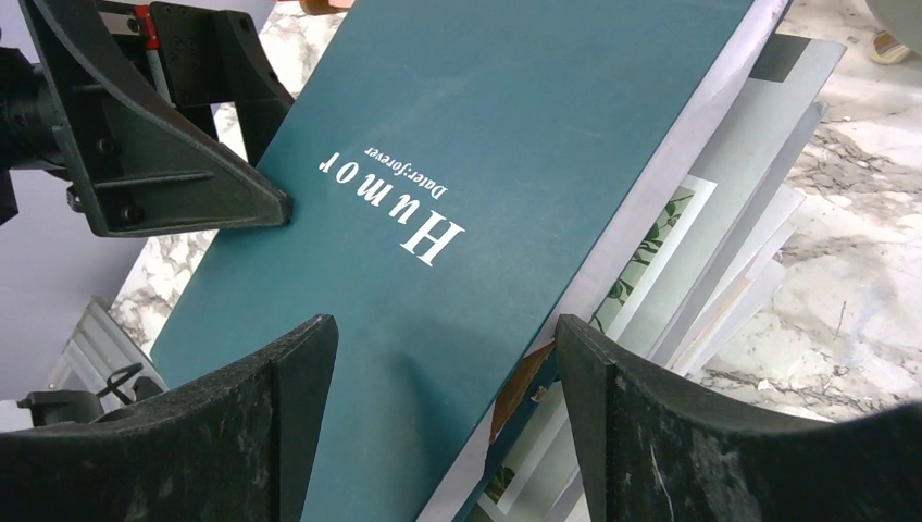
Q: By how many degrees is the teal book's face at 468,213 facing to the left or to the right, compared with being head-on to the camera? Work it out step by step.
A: Normal (right, down, forward): [-0.47, -0.28, -0.84]
Result: 30 degrees to the left.
